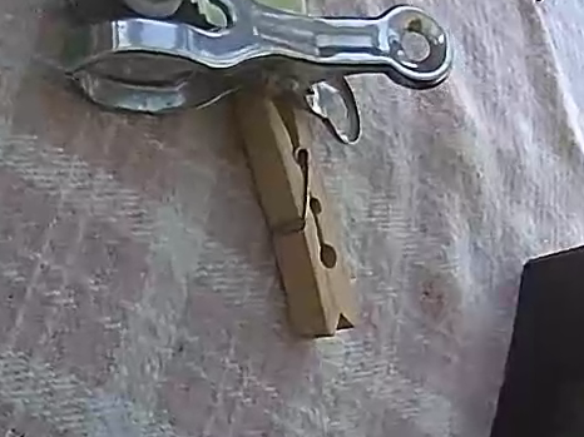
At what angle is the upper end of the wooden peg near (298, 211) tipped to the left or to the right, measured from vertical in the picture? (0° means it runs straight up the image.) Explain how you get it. Ends: upper (261, 87); lower (326, 338)
Result: 15 degrees to the left
